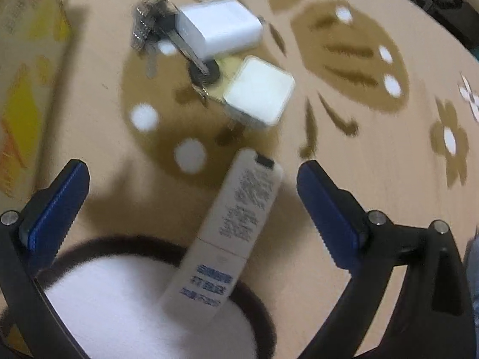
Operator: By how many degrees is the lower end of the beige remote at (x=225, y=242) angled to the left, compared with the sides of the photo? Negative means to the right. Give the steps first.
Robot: Ends: lower (x=177, y=324); upper (x=265, y=155)
Result: 27
